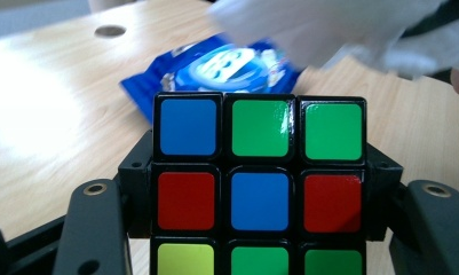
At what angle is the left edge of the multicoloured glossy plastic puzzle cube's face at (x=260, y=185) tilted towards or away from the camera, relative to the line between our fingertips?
away from the camera by 3 degrees
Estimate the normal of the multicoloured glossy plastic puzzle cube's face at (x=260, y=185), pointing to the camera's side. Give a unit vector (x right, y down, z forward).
(-0.02, -0.07, -1.00)
